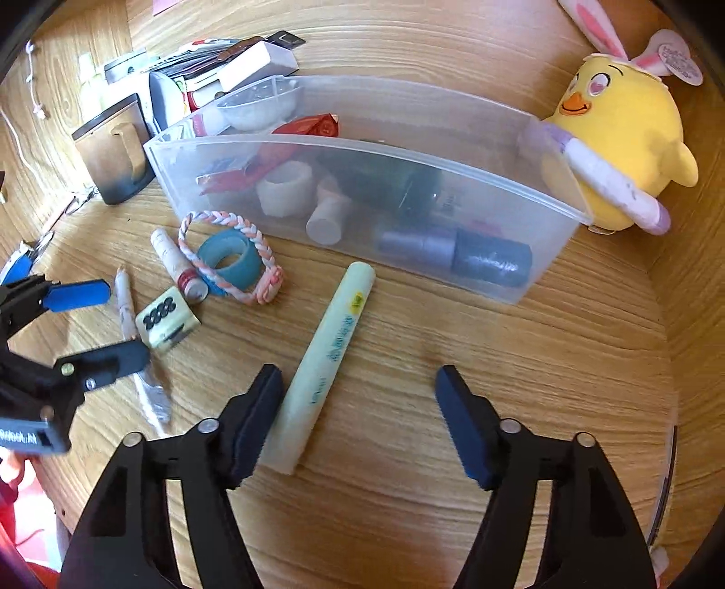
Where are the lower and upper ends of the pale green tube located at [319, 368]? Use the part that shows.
[274, 472] and [365, 263]
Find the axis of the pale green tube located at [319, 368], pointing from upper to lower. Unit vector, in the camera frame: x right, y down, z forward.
(-0.33, 0.78, -0.53)
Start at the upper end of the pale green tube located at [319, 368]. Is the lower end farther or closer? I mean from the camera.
Closer
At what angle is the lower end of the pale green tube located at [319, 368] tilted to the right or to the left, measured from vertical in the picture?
24° left
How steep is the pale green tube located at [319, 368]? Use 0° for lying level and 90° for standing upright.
1°
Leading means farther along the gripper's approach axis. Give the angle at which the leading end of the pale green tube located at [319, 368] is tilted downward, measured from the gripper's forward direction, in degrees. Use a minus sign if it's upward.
-43
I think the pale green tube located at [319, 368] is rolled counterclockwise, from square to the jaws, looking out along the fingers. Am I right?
No
